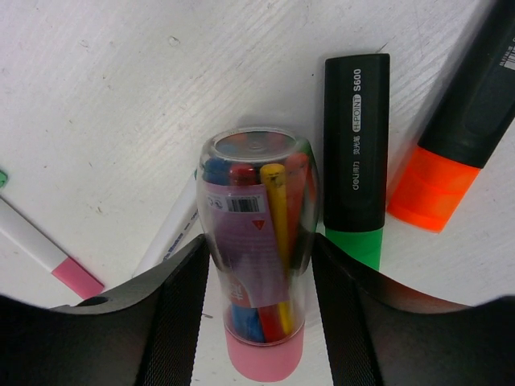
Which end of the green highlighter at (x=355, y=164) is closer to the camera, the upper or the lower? upper
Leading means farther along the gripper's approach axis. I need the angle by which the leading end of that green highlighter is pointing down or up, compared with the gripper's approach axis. up by 62°
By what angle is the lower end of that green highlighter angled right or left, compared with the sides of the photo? left by 3°
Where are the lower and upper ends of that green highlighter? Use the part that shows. (x=350, y=266) and (x=359, y=55)
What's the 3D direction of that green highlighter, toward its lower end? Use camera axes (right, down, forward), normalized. [0.07, 0.93, 0.36]
